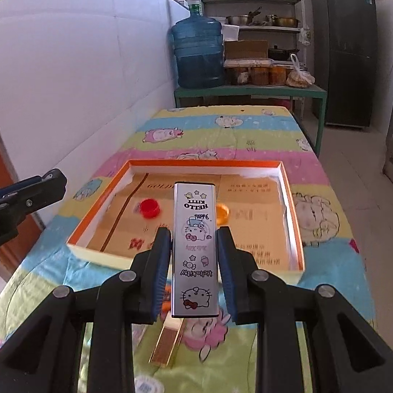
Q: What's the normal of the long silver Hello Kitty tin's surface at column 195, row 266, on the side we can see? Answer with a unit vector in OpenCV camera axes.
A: [0.06, -0.44, -0.89]
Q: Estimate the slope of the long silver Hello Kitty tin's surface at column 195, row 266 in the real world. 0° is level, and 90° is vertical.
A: 26°.
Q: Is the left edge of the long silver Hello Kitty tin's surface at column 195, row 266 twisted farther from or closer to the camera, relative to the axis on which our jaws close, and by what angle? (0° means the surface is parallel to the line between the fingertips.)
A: 3° closer to the camera.
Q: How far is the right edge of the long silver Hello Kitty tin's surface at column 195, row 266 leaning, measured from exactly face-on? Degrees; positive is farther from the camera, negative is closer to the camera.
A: 3
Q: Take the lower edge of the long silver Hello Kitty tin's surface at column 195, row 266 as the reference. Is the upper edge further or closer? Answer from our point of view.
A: Further.
